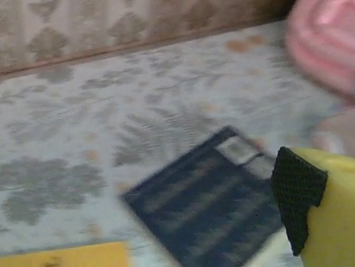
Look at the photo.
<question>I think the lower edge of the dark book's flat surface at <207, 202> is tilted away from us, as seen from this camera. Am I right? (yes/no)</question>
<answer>no</answer>
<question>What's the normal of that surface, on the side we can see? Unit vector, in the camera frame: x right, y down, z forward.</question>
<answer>(0.06, -0.72, -0.69)</answer>
